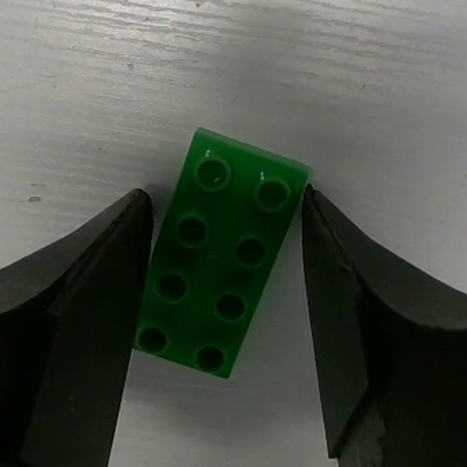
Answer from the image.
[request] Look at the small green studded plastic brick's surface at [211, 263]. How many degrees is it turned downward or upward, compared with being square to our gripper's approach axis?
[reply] Up by 42°
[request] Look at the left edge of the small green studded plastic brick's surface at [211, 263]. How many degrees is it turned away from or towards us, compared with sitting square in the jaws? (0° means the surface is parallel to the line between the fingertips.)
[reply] Towards by 1°
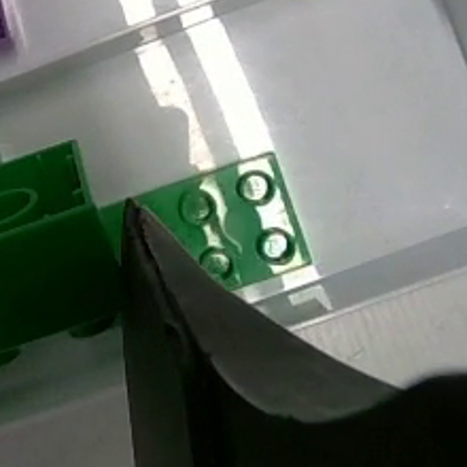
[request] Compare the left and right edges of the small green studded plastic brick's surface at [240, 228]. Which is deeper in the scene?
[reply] Right
